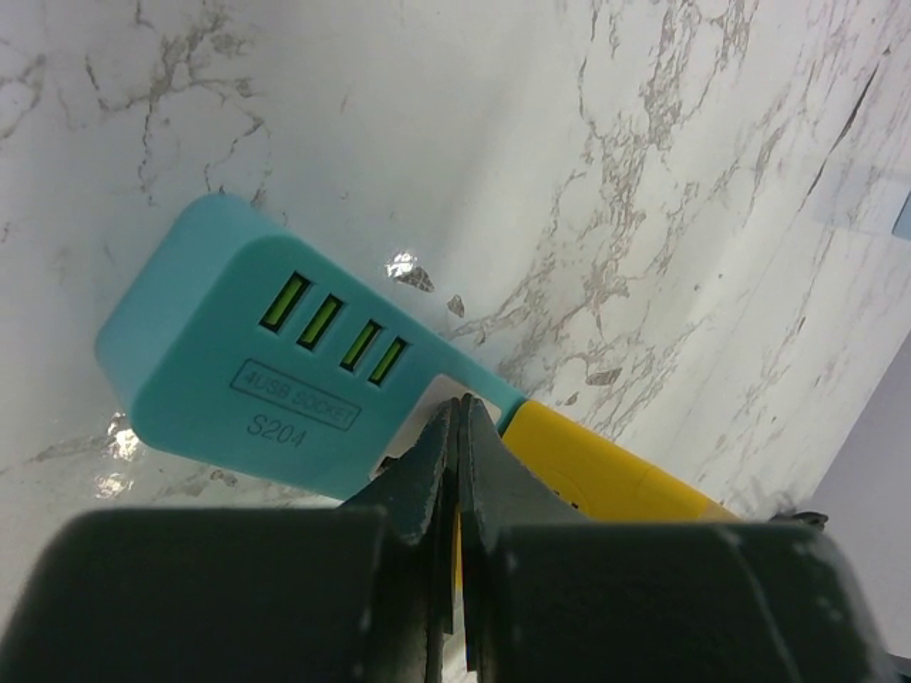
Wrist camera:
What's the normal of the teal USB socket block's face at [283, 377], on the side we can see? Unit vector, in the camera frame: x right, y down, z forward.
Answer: (0.62, 0.38, -0.69)
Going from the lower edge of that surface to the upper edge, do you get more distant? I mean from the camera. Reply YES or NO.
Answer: NO
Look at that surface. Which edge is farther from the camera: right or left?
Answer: Right
